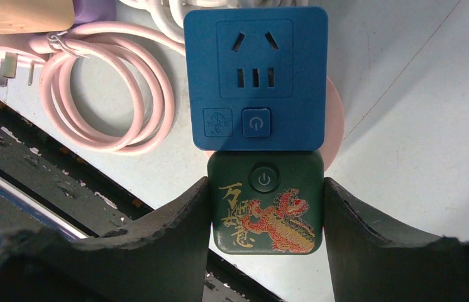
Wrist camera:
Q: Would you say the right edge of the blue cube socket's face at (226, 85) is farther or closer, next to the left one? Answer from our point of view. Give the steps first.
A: Normal (right, down, forward): x=-0.16, y=0.30, z=-0.94
Result: closer
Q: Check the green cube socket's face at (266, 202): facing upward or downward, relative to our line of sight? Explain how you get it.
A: Normal (right, down, forward): x=-0.16, y=0.27, z=-0.95
Result: downward
